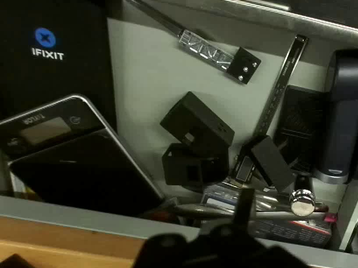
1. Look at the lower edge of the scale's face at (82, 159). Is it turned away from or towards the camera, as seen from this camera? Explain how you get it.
Normal (right, down, forward): (-0.19, 0.44, -0.88)
Result: away
